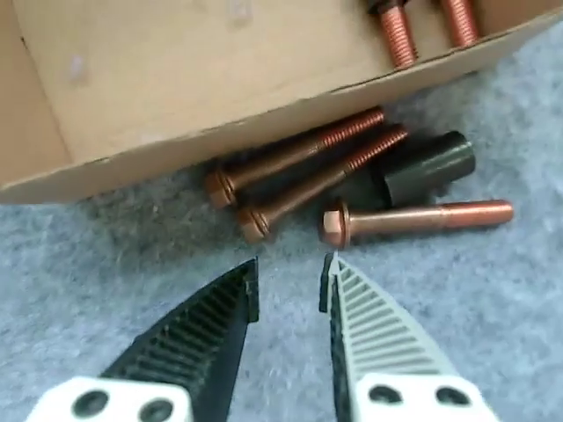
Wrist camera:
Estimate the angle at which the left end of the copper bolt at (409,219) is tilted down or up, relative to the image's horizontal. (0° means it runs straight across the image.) 5 degrees down
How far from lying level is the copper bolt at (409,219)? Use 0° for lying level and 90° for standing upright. 4 degrees
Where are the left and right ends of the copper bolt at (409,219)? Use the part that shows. (319,227) and (513,210)
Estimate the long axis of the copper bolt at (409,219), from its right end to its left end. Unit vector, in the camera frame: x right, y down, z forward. (-1.00, 0.09, -0.04)
